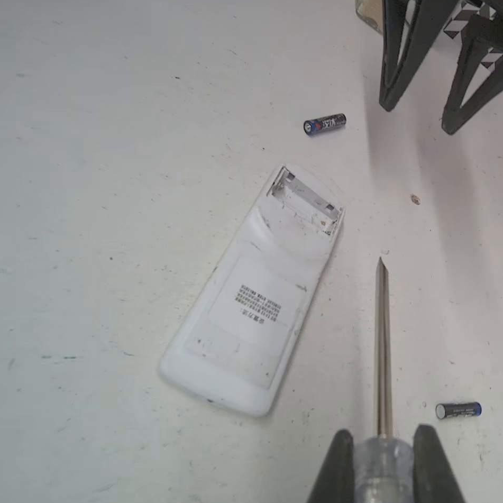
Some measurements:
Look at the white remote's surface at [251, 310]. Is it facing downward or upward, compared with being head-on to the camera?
Up.
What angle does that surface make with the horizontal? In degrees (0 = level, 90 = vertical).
2°.
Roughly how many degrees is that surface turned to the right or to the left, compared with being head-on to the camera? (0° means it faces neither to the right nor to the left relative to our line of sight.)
21° right.
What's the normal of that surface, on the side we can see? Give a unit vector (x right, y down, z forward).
x=0.34, y=-0.43, z=-0.84
